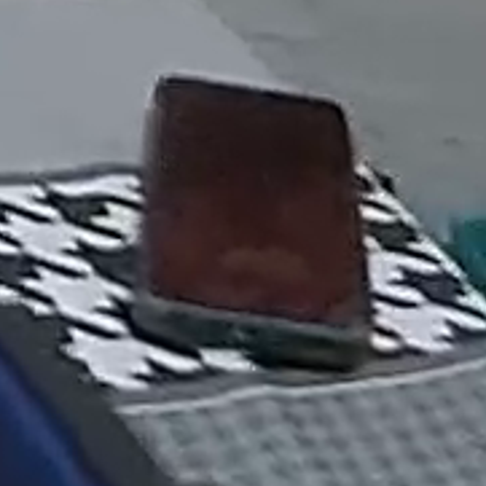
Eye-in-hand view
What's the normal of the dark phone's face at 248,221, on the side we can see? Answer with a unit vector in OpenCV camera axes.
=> (0.20, -0.85, -0.49)
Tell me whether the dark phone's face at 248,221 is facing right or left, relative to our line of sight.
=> Right
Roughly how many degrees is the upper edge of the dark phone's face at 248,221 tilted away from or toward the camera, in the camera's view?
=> Away by 61 degrees
